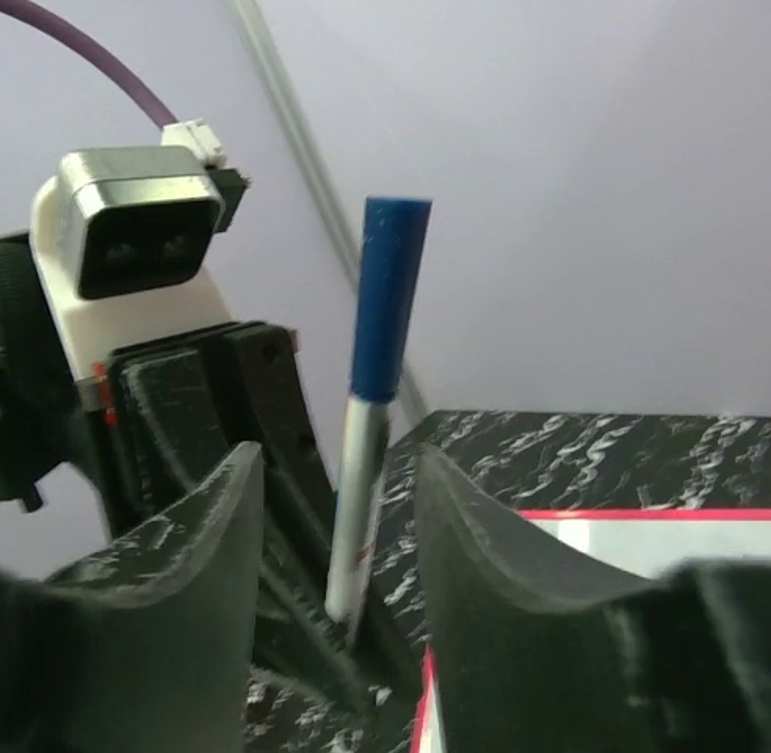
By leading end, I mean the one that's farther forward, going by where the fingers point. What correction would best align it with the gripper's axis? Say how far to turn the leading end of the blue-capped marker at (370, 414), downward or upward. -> turn it 71° down
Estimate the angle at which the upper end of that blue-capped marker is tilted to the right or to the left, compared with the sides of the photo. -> 8° right
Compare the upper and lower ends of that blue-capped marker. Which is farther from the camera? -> lower
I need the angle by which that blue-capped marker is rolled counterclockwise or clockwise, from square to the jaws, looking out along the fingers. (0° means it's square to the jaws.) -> 7° CW
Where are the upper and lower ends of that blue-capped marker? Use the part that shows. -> (400, 196) and (338, 637)
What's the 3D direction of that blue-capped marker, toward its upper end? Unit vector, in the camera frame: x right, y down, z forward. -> x=0.13, y=-0.86, z=-0.50
